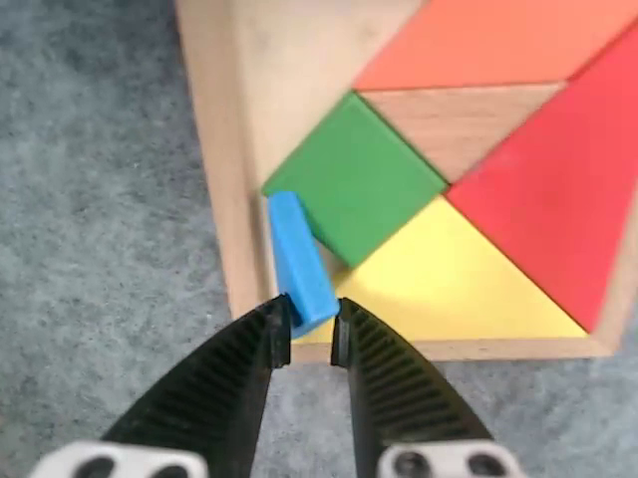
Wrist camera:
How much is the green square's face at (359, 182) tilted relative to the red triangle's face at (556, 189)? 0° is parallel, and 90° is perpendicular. 3°
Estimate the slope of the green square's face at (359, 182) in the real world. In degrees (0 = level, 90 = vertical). 2°
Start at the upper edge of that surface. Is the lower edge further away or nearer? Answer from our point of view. further away
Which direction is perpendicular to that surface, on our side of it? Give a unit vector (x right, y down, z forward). (-0.07, 0.46, -0.89)
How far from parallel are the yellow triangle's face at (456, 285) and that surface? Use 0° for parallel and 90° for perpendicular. 1°
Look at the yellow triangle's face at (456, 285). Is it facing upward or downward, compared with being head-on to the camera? down
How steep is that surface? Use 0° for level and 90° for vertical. 1°
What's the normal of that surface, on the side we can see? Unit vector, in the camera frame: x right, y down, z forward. (-0.05, 0.47, -0.88)
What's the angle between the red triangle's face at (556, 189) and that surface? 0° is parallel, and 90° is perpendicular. 2°
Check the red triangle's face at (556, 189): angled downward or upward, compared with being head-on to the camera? down
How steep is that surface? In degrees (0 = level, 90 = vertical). 0°
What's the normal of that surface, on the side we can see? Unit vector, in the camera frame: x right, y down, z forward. (-0.02, 0.46, -0.89)
